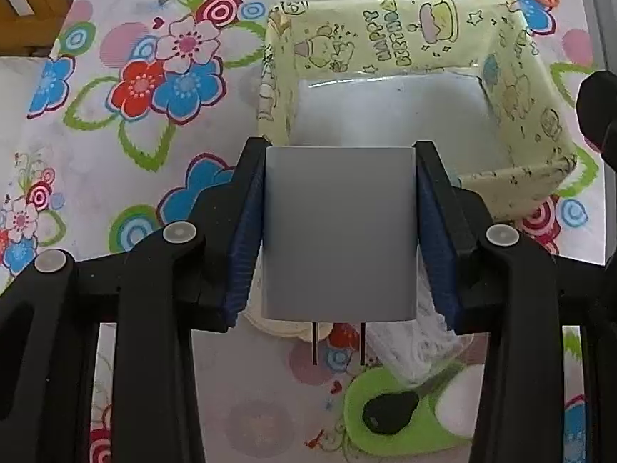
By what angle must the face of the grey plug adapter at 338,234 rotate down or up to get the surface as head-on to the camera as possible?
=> turn it up by 6°
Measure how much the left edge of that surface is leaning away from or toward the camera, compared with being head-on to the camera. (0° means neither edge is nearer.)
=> away from the camera by 2°
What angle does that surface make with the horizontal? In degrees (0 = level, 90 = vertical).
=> 21°
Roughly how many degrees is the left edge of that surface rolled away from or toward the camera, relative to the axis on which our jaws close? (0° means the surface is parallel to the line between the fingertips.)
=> away from the camera by 3°
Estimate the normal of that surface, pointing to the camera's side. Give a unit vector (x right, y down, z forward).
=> [-0.10, 0.09, -0.99]
